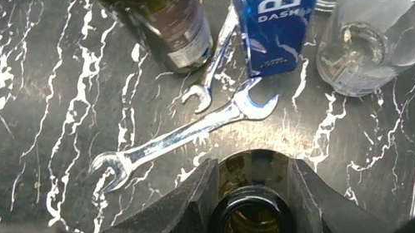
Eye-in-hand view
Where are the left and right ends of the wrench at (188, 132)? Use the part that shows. (92, 178) and (276, 90)
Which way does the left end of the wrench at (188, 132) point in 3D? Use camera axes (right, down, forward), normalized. x=-0.90, y=0.43, z=0.08
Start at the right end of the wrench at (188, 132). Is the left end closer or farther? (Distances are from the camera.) Farther
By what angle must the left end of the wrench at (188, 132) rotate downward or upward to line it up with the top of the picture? Turn it 25 degrees up
